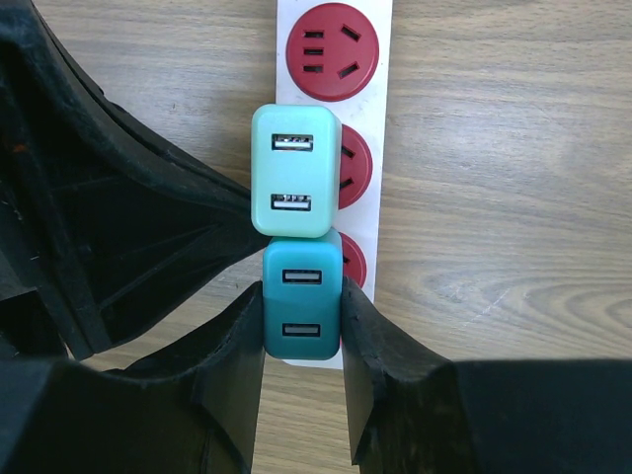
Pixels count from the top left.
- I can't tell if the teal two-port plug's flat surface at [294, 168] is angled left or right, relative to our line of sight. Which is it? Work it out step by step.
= Normal (right, down, forward): [-0.09, 0.17, -0.98]
Result: left
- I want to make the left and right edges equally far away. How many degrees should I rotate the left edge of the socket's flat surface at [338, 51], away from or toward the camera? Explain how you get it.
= Normal (right, down, forward): [-0.13, 0.20, -0.97]
Result: turn it 5° toward the camera
